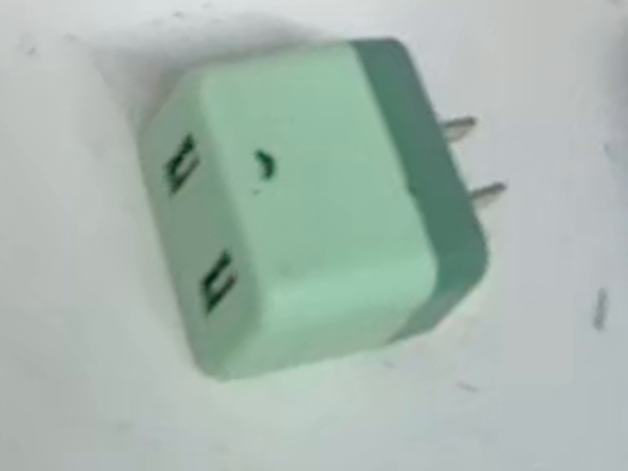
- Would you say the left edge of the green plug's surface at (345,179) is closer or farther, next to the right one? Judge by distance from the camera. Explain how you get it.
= Normal (right, down, forward): [0.42, -0.42, -0.80]
Result: closer
